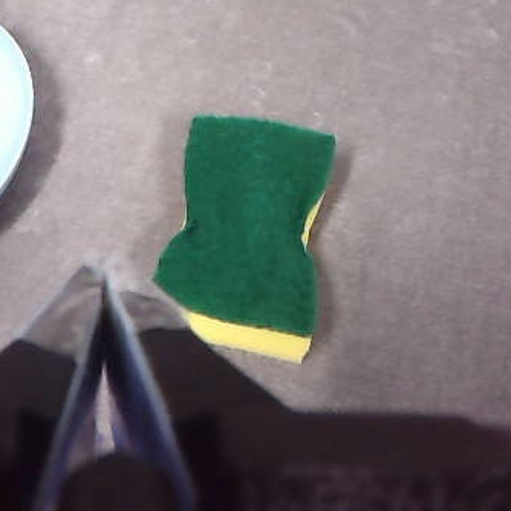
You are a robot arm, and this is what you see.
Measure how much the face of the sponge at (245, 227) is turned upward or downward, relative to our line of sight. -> 25° upward.
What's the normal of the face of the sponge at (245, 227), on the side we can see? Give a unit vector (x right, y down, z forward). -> (0.01, -0.39, -0.92)
